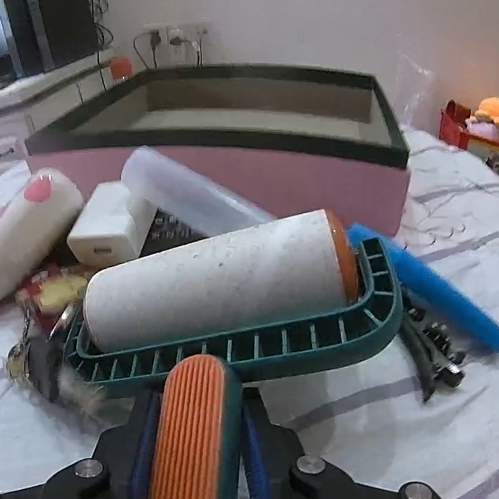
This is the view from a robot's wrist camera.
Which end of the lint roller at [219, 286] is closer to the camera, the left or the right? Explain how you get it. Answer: Ends: left [85, 321]; right [353, 253]
Axis, right to left (right, down, forward): x=-0.96, y=0.26, z=0.12
Result: The right end
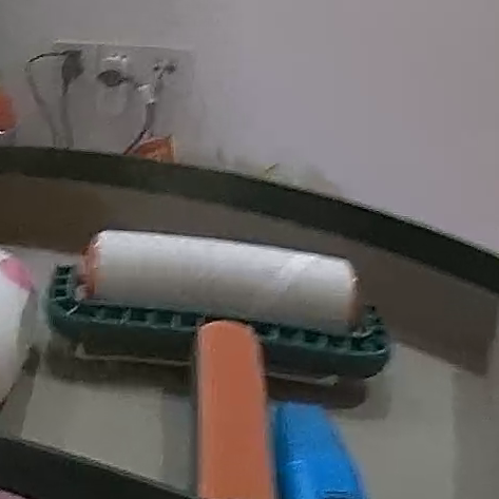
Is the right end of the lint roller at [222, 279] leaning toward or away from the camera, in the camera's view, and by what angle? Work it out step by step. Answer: Ends: right [360, 304]; left [83, 263]
Axis, left to right (right, down, forward): x=0.98, y=0.14, z=0.11
Result: 4° away from the camera
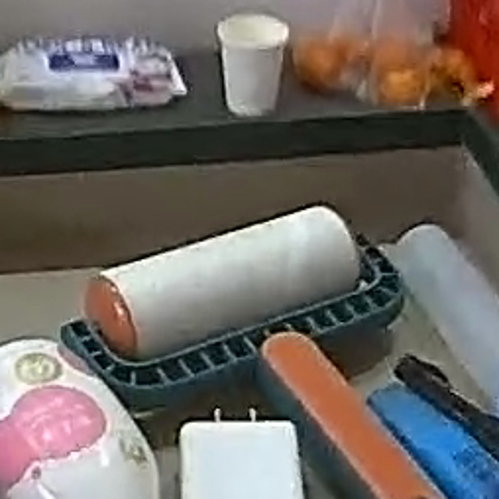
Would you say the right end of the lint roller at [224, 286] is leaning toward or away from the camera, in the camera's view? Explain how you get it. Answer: Ends: right [356, 240]; left [90, 331]
Axis, left to right (right, down, forward): x=0.85, y=-0.28, z=0.46
Result: Away from the camera
